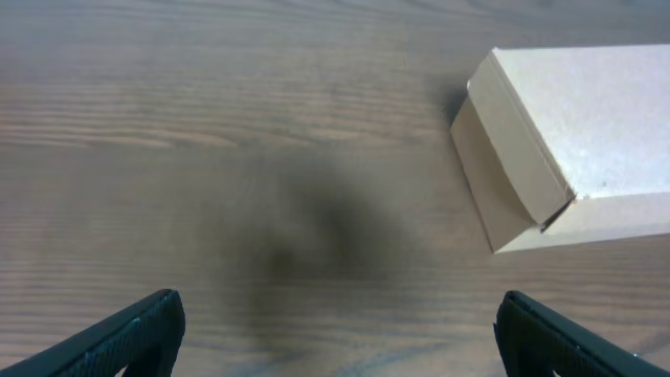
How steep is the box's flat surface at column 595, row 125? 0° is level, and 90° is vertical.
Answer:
3°
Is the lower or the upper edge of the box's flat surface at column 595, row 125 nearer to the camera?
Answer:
lower
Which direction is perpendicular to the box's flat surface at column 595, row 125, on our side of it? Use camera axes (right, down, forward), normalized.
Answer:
x=0.05, y=-0.54, z=-0.84
